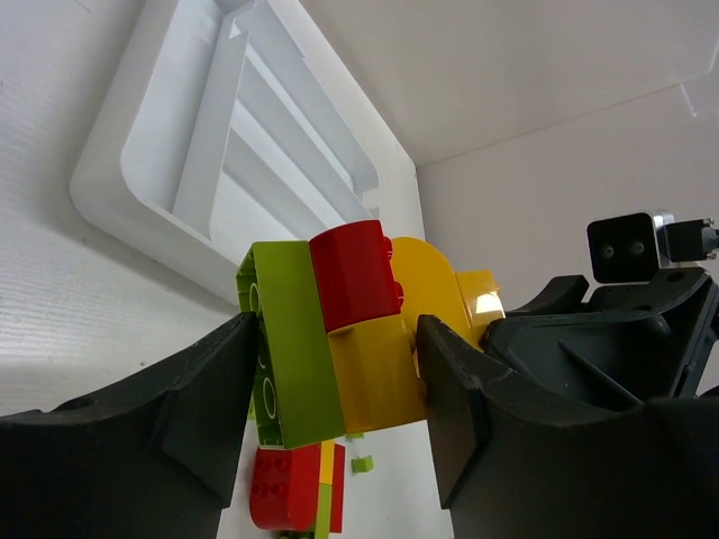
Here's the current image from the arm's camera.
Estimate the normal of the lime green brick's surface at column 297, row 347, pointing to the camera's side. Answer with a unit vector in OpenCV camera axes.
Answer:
(0.24, -0.37, -0.90)
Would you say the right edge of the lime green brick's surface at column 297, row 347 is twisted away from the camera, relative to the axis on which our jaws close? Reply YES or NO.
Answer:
YES
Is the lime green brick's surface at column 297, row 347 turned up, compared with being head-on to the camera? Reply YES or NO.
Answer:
YES
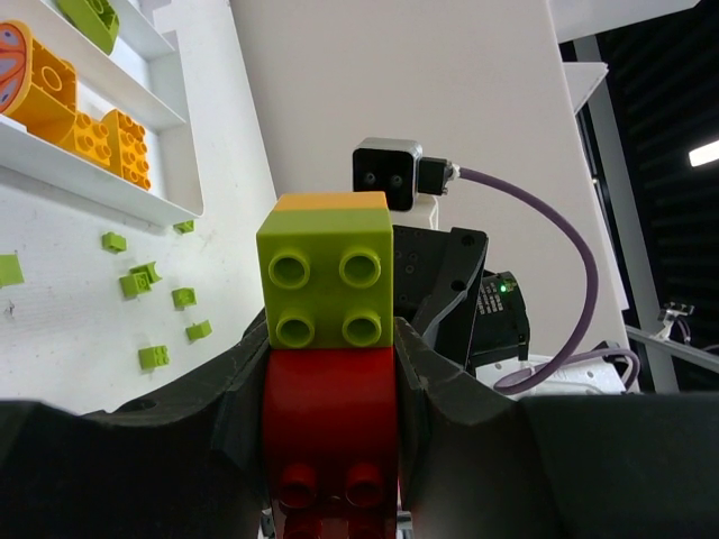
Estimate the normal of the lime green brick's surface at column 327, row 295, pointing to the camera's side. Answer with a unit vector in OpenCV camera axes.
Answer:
(0.05, 0.35, -0.94)
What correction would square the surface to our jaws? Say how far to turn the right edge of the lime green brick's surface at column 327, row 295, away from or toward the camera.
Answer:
Turn it toward the camera by 3°
